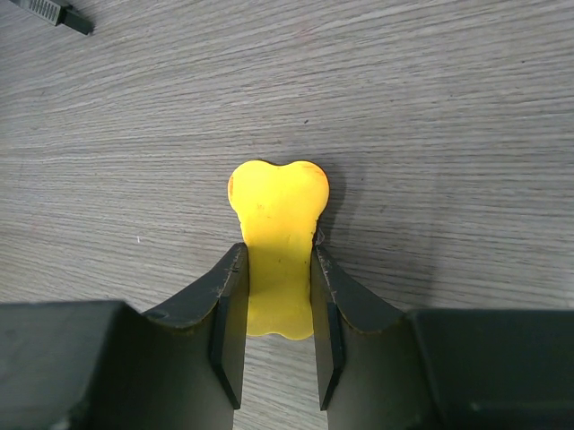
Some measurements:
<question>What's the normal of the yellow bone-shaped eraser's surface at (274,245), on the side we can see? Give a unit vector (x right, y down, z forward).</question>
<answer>[0.01, 0.20, -0.98]</answer>
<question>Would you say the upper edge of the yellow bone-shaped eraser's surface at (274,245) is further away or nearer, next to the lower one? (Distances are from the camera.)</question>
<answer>nearer</answer>
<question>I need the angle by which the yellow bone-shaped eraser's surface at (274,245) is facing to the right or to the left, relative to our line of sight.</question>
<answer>to the left by 2°</answer>
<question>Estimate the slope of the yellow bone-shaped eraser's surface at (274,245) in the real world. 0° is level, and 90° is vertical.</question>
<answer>32°</answer>
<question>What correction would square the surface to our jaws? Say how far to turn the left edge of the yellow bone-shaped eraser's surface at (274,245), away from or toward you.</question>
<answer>turn it away from me by 1°</answer>
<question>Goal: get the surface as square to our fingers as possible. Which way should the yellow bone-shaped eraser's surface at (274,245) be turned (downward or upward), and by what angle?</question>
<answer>turn it downward by 39°</answer>
